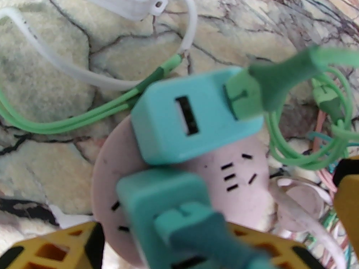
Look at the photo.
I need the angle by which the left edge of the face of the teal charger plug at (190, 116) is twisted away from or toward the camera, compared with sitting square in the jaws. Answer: 0°
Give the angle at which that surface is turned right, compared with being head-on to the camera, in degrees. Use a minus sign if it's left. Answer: 10
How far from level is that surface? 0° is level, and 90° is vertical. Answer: 12°
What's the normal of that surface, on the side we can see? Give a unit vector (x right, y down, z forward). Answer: (0.13, -0.01, -0.99)
